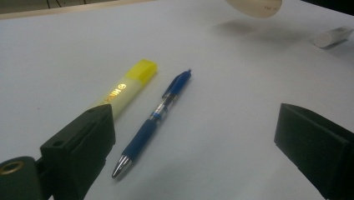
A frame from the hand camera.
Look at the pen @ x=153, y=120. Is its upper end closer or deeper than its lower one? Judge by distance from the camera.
deeper
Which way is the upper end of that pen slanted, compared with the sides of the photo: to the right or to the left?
to the right
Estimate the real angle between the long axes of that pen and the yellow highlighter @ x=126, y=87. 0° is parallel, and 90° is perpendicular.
1°
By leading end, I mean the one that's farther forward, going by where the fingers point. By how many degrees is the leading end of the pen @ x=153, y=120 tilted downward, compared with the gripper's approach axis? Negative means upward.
-26
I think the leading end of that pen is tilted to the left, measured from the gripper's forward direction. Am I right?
no
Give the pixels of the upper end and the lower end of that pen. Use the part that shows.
x=188, y=68 and x=114, y=178
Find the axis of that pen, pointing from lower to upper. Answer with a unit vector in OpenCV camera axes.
[0.39, -0.63, 0.67]
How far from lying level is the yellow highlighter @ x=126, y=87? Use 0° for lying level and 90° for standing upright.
1°
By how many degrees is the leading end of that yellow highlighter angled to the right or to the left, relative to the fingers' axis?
26° to the right
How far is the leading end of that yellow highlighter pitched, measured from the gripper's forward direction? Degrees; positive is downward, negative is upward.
-25
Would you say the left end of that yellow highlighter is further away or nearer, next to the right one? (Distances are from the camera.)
nearer
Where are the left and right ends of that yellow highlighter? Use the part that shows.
x=98, y=115 and x=153, y=61
